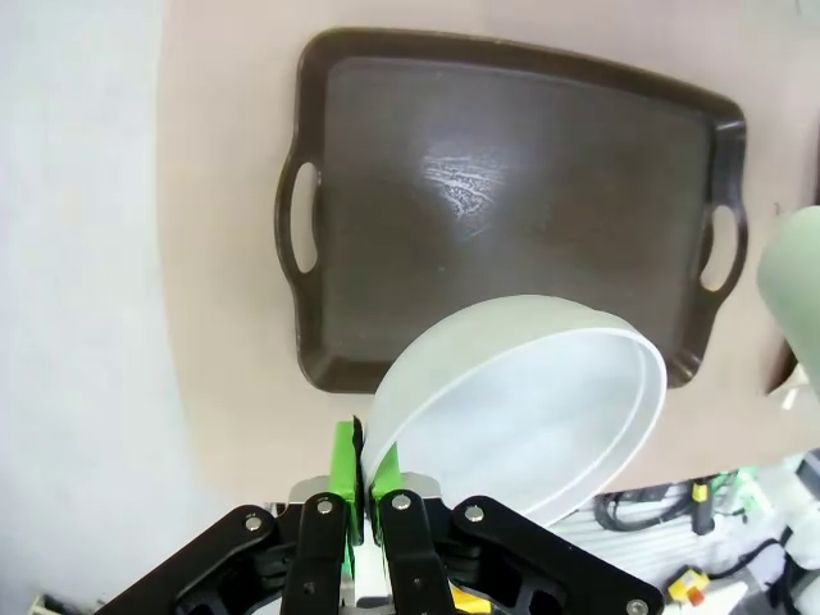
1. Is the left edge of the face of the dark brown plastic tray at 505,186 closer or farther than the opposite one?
closer
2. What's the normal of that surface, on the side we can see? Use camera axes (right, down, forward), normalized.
(0.08, 0.35, -0.93)
